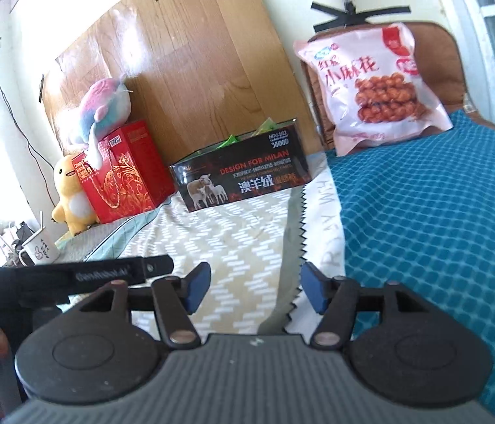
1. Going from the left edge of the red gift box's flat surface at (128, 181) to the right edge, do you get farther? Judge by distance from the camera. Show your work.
Normal (right, down, forward): (-0.17, 0.46, -0.87)
Result: No.
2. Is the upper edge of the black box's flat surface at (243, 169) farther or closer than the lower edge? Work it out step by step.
Normal (right, down, forward): (-0.20, 0.45, -0.87)
Result: Closer.
